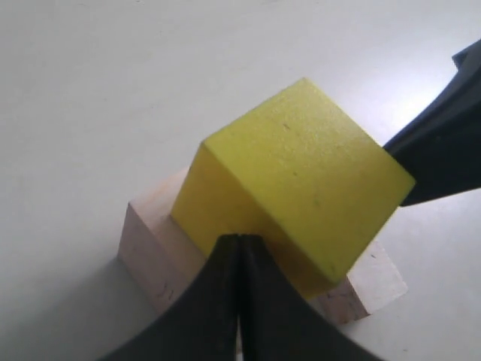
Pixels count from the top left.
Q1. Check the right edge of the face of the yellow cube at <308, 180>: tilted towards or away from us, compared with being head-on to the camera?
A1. away

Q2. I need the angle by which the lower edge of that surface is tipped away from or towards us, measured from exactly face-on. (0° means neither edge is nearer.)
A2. towards by 28°

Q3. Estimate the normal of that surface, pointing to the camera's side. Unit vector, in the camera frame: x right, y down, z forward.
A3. [0.22, -0.44, -0.87]

